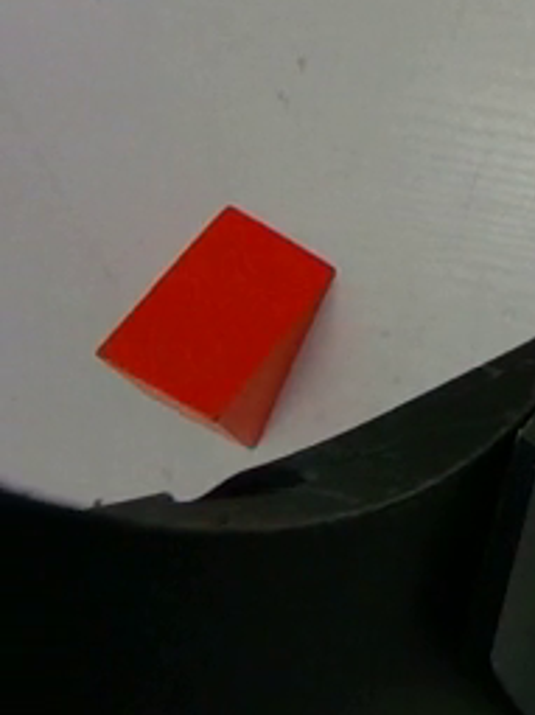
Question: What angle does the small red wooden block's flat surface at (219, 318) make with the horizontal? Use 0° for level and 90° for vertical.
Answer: 46 degrees.

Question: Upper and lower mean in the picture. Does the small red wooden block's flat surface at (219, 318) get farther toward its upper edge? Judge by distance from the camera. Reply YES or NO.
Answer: YES

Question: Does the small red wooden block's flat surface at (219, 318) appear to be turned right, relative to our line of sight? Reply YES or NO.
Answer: NO

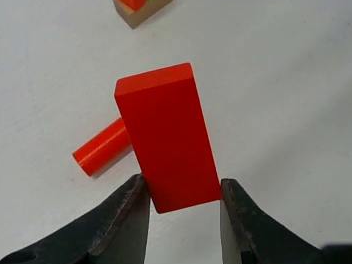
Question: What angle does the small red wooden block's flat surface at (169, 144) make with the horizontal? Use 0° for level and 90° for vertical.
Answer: 46 degrees.

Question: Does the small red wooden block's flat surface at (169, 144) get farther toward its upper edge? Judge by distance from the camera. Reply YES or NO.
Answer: NO

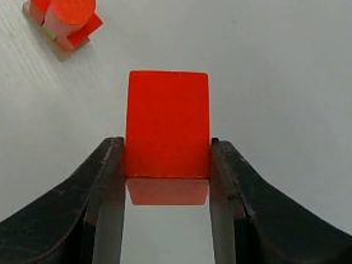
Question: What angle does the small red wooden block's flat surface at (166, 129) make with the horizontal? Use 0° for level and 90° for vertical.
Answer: 24 degrees.

